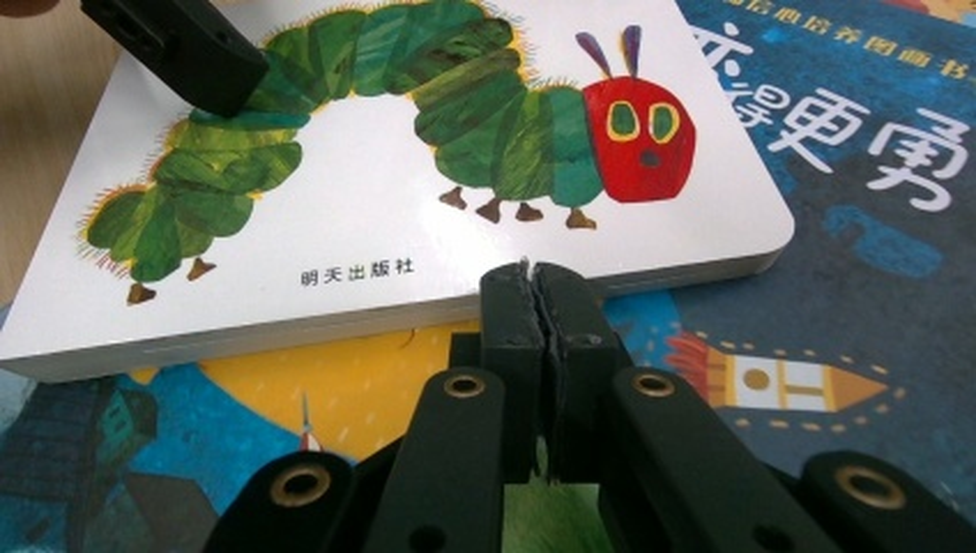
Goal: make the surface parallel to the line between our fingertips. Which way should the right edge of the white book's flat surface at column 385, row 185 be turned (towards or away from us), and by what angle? turn it away from us by 5 deg
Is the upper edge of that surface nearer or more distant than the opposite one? more distant
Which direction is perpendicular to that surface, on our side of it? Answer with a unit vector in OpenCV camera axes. (-0.07, -0.49, -0.87)
